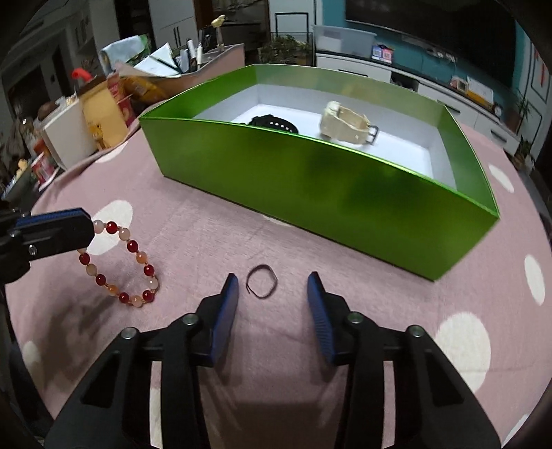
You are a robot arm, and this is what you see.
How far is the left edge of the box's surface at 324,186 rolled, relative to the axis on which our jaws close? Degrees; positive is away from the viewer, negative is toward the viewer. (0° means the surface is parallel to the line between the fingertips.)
28
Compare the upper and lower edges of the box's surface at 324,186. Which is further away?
lower
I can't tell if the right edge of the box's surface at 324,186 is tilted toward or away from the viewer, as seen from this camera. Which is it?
toward
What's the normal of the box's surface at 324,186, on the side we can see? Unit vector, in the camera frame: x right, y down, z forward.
[-0.47, 0.72, -0.52]
